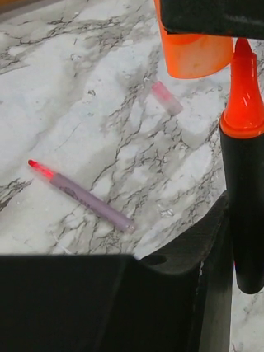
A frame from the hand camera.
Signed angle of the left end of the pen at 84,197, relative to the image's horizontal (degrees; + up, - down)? 33
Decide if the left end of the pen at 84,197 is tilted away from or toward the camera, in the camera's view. away
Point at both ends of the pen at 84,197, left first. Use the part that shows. 28,161 and 134,230
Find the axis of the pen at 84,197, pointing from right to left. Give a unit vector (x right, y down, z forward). x=-0.80, y=-0.58, z=0.18
